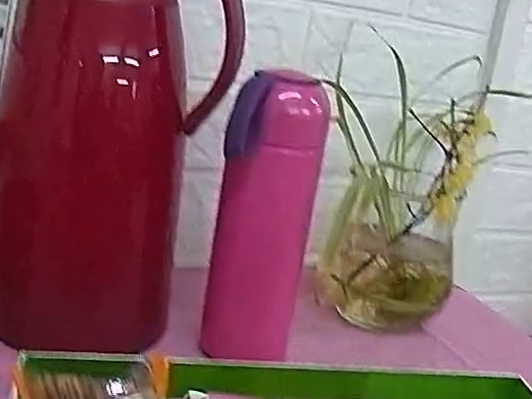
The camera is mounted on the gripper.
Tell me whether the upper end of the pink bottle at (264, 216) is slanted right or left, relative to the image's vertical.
Right
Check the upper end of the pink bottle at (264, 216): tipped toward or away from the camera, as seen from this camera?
Toward
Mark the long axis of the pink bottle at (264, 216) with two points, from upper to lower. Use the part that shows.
(289, 70) and (239, 362)
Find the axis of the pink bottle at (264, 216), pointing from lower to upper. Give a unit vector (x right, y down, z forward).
(0.16, -0.94, -0.32)
